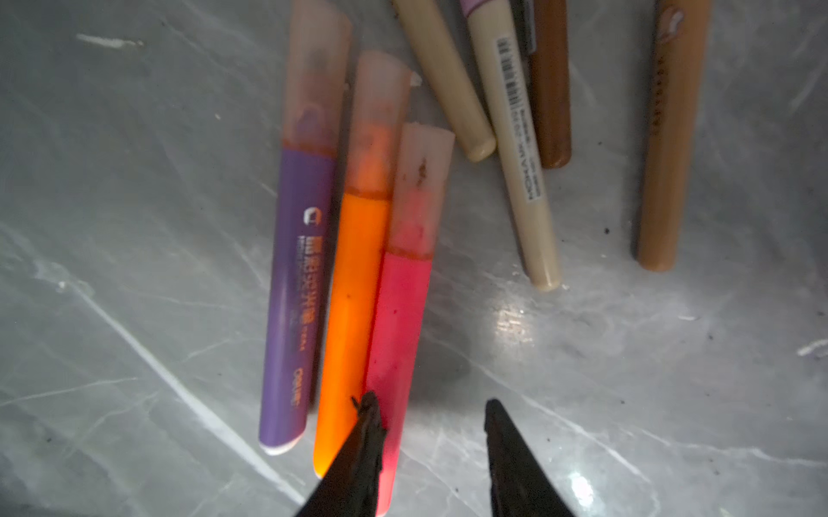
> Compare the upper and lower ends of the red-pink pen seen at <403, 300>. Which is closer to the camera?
Upper
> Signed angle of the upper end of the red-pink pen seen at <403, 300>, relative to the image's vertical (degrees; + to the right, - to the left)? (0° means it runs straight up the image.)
6
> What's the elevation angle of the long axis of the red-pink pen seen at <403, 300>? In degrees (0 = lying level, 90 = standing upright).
3 degrees
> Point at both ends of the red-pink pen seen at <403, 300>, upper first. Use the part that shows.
<423, 125> and <379, 515>
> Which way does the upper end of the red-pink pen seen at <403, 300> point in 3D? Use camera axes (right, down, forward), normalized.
(0.12, -0.97, -0.20)
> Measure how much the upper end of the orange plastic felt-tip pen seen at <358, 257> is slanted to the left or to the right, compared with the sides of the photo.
8 degrees right
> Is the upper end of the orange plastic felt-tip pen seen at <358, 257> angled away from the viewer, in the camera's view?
No
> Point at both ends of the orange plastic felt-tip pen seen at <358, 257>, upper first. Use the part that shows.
<387, 54> and <329, 476>
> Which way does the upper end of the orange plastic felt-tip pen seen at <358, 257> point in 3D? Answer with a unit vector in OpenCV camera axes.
(0.17, -0.96, -0.20)
